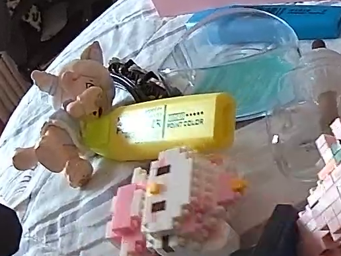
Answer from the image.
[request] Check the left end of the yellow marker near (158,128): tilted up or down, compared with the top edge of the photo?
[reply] down
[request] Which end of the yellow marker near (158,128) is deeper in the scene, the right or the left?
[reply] the left end
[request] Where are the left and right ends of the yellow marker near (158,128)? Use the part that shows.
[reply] (82,143) and (236,114)
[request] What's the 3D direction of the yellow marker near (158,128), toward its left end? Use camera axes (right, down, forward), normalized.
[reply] [-0.67, 0.12, 0.74]
